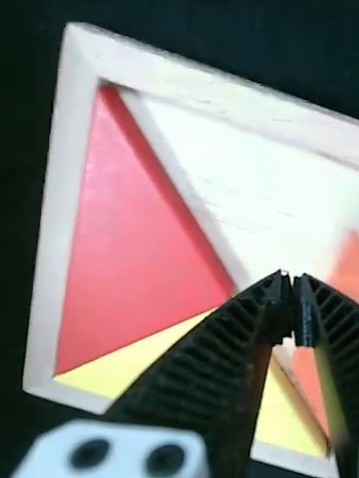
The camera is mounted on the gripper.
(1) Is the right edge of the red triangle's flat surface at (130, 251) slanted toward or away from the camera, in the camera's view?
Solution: Toward the camera
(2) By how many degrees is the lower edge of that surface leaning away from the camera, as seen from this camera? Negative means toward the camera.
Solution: 25
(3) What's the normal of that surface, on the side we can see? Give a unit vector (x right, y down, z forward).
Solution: [-0.36, 0.36, -0.86]
